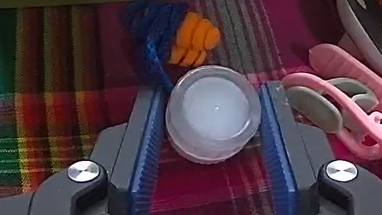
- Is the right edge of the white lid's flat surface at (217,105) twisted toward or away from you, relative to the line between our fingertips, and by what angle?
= 10° away
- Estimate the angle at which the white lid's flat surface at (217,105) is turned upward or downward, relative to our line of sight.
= 14° up
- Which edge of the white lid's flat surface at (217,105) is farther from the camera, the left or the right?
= right
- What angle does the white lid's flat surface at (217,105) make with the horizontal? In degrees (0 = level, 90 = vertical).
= 7°
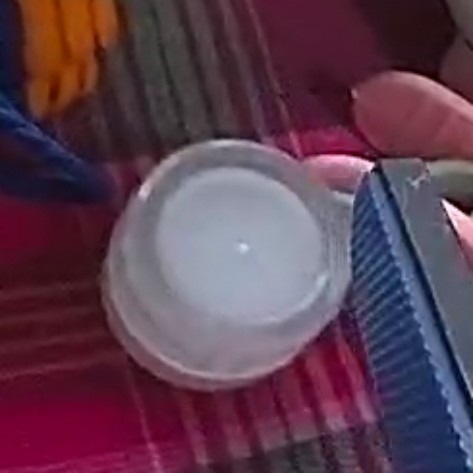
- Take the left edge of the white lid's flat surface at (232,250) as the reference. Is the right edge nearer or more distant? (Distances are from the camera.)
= more distant
